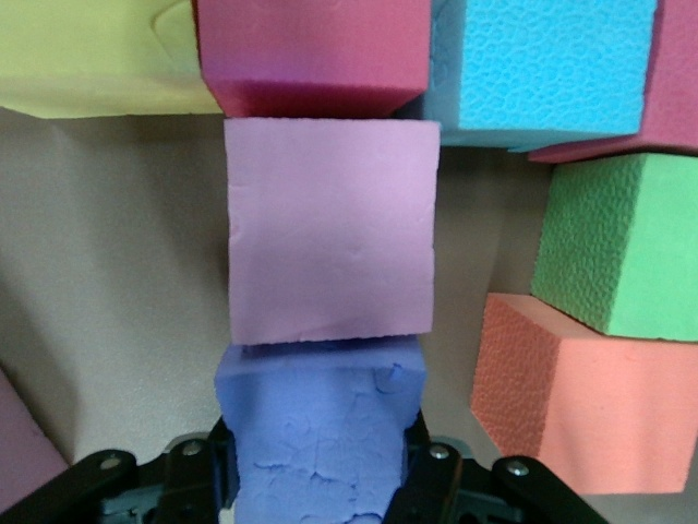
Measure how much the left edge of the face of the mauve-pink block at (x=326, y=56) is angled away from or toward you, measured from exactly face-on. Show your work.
Normal (right, down, forward): x=0.14, y=0.20, z=-0.97
Result: Toward by 6°
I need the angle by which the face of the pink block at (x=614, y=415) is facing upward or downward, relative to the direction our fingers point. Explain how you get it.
Normal (right, down, forward): x=0.11, y=0.18, z=-0.98
Fingers: x=0.01, y=-0.08, z=1.00
Result: Down by 6°
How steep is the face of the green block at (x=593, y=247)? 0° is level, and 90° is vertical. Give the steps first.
Normal (right, down, forward): x=-0.99, y=-0.09, z=-0.05
Up: x=0.15, y=0.20, z=-0.97
Result: 83°
